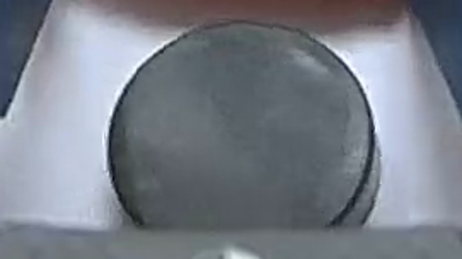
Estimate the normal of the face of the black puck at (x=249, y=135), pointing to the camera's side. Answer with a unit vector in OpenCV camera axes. x=-0.14, y=-0.33, z=-0.93
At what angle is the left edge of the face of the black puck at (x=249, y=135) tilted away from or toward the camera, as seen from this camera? 8 degrees away
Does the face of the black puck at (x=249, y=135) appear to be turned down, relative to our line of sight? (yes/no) No
